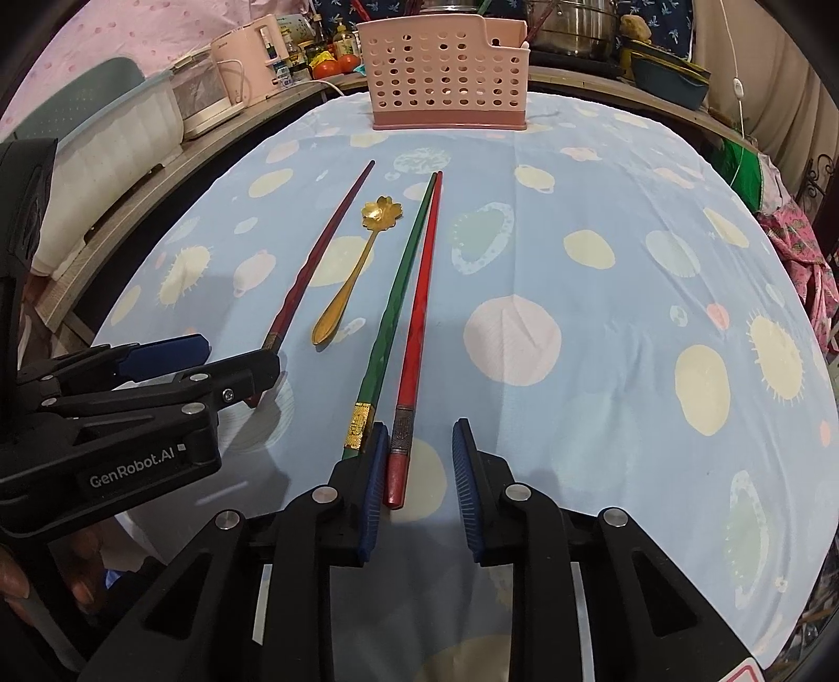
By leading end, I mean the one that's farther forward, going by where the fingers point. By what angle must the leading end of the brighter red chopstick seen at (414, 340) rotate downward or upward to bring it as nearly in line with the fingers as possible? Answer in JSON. {"turn": "down", "degrees": 43}
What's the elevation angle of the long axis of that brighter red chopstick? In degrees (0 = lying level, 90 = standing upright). 1 degree
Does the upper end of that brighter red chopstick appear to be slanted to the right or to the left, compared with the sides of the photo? right
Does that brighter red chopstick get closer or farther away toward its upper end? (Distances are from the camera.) farther away
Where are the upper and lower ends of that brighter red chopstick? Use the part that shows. (440, 172) and (391, 509)
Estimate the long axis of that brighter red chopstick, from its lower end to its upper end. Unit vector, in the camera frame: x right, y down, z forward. x=0.11, y=-0.82, z=0.56
